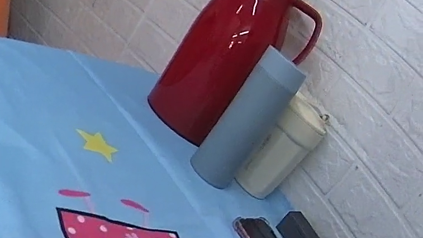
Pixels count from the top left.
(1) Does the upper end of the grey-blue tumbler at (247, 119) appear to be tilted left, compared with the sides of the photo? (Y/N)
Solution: N
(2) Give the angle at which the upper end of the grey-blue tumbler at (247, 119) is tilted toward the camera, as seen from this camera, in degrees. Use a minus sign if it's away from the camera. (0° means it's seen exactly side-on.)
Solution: 12
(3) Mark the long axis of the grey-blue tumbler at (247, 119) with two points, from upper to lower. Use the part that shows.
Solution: (285, 56) and (205, 180)
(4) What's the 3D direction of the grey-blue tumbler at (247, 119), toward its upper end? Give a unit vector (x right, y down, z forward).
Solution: x=0.54, y=-0.80, z=-0.25
